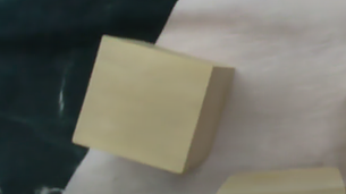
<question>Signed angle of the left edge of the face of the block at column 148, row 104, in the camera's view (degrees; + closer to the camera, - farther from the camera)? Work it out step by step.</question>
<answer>Normal (right, down, forward): x=-0.30, y=0.02, z=-0.95
Result: -20</answer>
